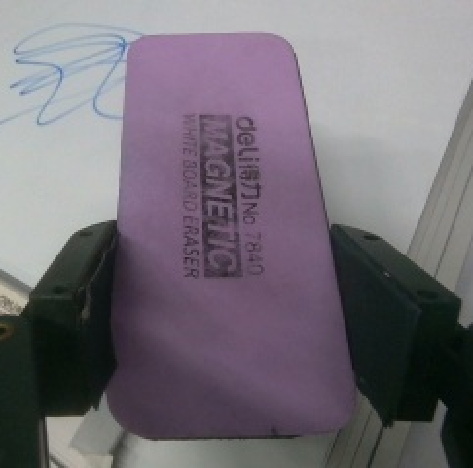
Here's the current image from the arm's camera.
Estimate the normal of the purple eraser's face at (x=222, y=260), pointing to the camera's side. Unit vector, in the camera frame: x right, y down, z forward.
(0.08, -0.37, -0.93)
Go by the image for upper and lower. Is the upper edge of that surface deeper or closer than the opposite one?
Deeper
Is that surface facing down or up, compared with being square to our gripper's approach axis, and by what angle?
40 degrees up
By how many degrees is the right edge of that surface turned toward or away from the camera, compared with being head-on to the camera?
3 degrees away from the camera
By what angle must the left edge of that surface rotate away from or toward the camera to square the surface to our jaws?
Turn it 3 degrees toward the camera
